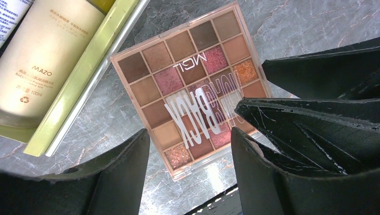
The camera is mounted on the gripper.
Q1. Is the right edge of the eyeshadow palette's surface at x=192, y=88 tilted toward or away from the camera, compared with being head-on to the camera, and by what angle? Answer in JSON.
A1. {"direction": "away", "degrees": 6}

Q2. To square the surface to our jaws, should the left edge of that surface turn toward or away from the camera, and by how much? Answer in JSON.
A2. {"turn": "away", "degrees": 6}

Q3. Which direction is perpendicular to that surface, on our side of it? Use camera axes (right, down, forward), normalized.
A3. (0.10, 0.08, -0.99)

